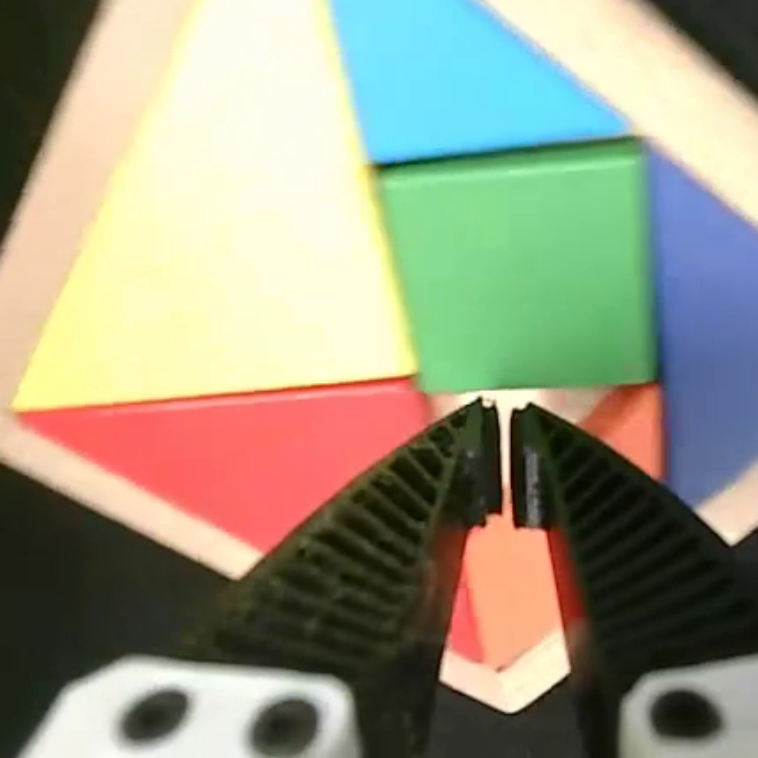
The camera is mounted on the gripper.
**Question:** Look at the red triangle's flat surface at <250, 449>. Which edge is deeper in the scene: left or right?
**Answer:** left

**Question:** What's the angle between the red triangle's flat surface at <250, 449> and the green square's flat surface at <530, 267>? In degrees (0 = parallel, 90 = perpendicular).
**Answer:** 2°

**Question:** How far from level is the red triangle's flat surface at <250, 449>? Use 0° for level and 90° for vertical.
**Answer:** 2°

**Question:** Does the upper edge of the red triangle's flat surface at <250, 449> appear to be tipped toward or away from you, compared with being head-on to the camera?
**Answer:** toward

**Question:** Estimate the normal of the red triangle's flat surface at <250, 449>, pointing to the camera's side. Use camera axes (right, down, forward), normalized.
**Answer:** (-0.25, 0.57, -0.78)

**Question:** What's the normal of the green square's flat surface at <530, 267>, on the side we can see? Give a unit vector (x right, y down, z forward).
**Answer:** (-0.23, 0.54, -0.81)

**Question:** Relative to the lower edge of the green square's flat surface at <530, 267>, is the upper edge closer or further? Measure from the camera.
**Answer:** closer

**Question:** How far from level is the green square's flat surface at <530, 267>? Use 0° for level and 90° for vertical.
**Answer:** 1°

